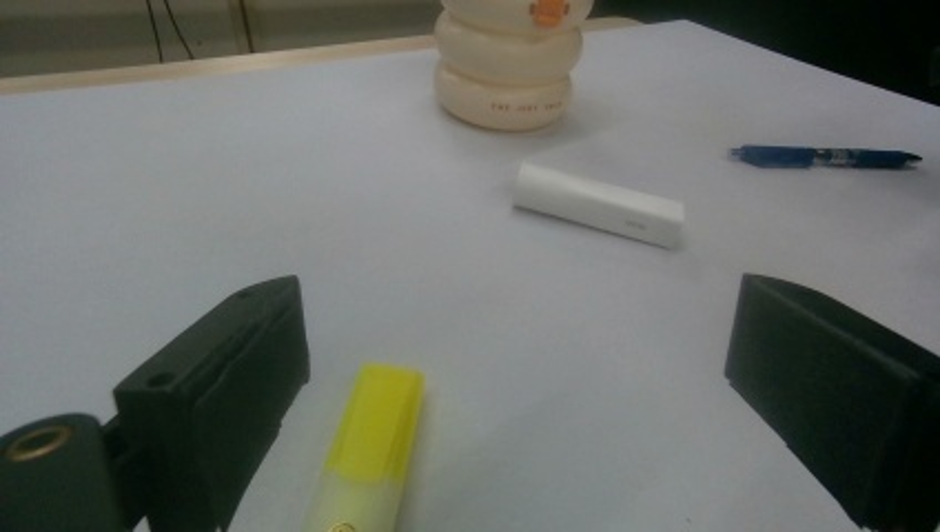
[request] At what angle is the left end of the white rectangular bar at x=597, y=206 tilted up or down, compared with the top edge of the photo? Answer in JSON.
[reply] {"direction": "up", "degrees": 14}
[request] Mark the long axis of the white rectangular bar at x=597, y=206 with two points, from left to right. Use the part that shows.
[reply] x=513, y=184 and x=687, y=229
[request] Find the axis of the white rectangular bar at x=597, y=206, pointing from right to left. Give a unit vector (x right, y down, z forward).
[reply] x=-0.95, y=-0.27, z=0.17
